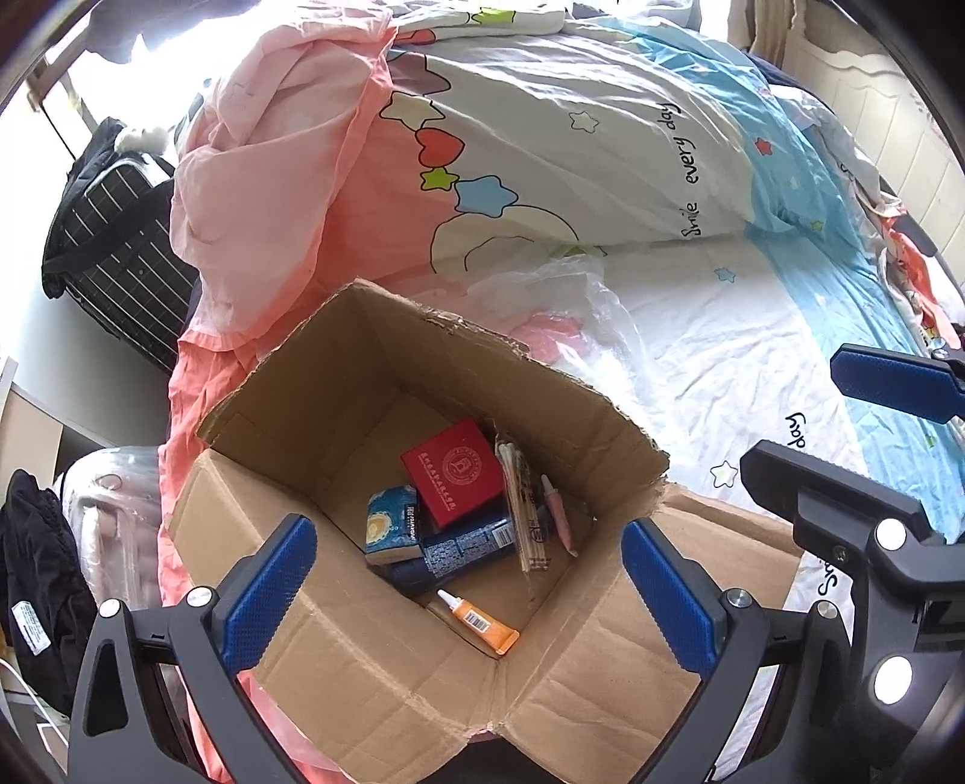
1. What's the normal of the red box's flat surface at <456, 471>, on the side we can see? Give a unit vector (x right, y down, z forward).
x=-0.06, y=-0.42, z=-0.91
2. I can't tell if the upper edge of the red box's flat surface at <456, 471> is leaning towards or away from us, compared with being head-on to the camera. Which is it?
away
